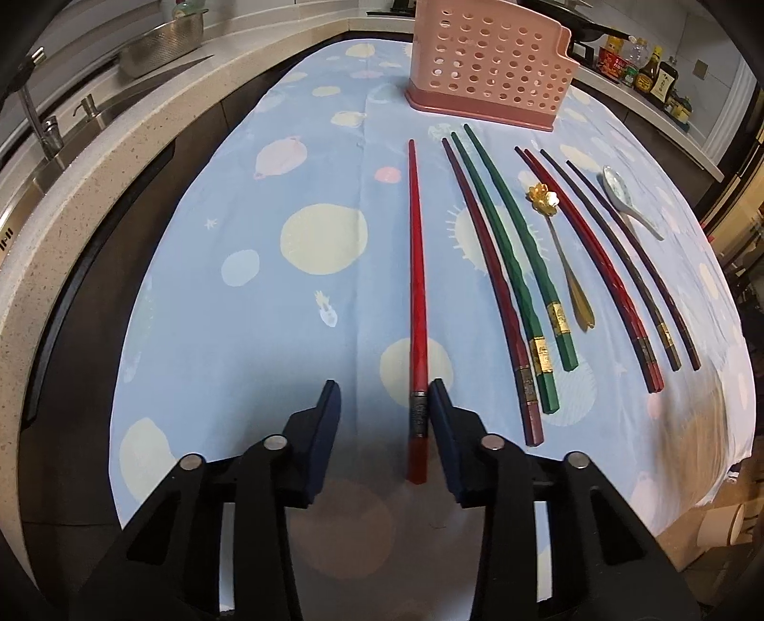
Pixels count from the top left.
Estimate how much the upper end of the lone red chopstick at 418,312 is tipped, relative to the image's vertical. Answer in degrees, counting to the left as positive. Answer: 1
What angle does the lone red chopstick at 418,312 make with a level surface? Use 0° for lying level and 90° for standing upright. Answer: 0°
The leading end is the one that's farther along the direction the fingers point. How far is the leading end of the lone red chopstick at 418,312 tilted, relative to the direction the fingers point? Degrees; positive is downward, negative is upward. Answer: -47
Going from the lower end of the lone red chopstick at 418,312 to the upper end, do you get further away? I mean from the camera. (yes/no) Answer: yes
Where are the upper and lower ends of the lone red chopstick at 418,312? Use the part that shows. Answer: 410,140 and 417,484
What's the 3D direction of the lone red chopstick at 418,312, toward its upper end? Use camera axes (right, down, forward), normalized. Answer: (0.04, -0.89, 0.46)
